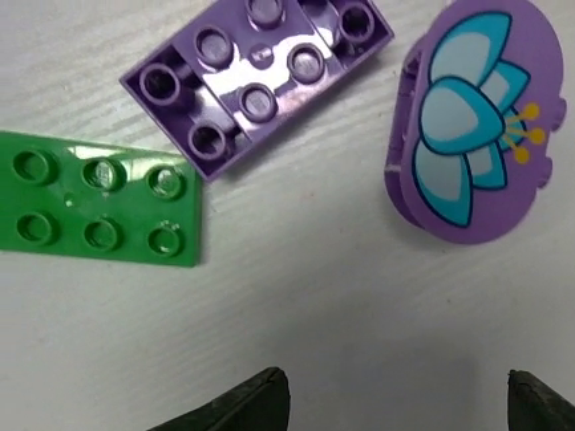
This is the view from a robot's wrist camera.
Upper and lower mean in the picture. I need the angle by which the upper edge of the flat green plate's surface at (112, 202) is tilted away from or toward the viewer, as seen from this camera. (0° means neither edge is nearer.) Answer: Toward the viewer by 6°.
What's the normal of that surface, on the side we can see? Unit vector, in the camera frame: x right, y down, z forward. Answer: x=-0.02, y=0.10, z=-0.99
